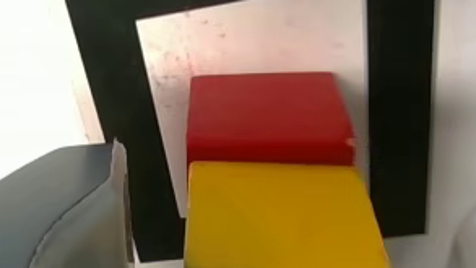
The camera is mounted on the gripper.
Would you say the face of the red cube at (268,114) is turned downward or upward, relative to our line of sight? upward
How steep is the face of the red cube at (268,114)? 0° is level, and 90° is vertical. 90°
